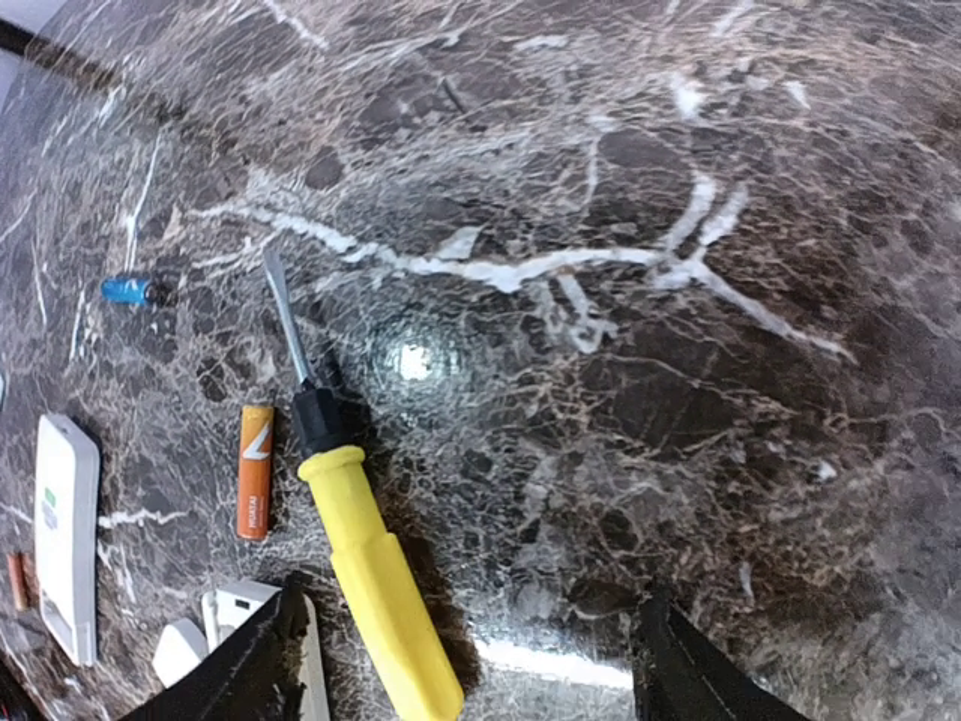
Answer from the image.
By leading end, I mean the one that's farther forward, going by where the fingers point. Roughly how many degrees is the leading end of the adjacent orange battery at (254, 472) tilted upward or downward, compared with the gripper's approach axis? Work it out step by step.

Ends: upper (257, 404); lower (254, 539)
Axis, lower to upper (right, down, forward): x=0.07, y=-1.00, z=0.05
Fingers: x=-0.02, y=-0.43, z=0.90
Result: 62 deg up

